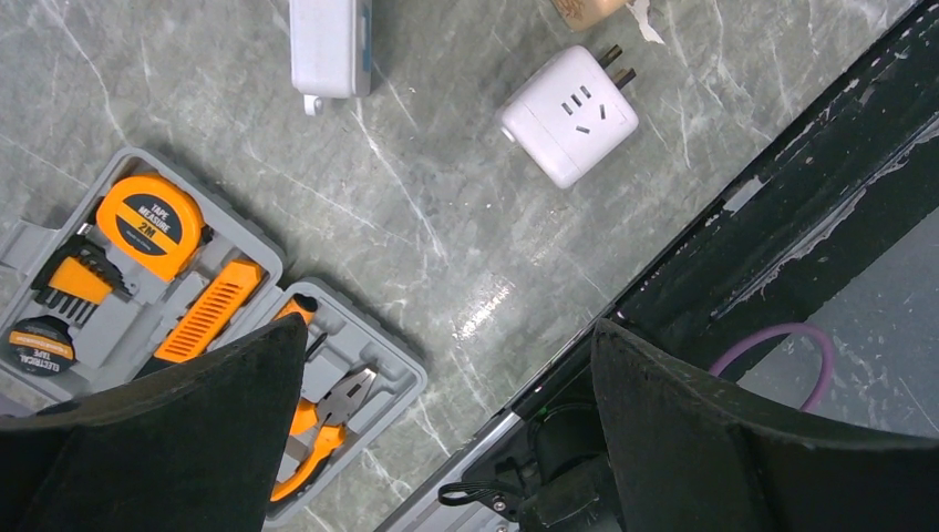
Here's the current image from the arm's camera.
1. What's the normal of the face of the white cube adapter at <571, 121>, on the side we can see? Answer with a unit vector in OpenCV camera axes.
(0.03, 0.32, -0.95)
